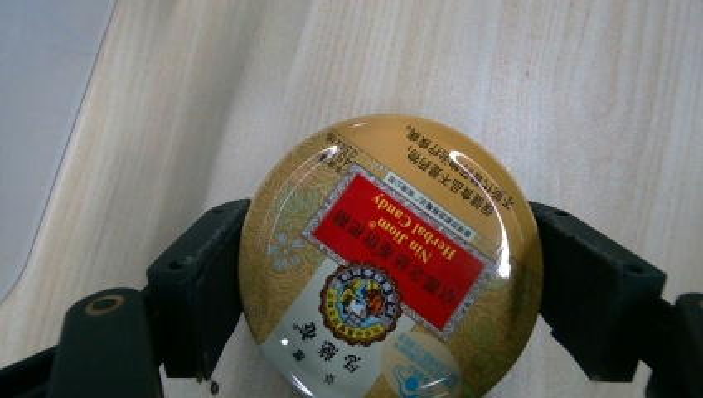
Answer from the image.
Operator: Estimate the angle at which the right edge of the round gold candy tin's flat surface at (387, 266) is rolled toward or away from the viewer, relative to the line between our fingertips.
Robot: toward by 1 degree
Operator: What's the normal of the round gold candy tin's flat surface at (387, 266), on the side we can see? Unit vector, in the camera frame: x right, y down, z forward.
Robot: x=-0.01, y=-0.12, z=-0.99
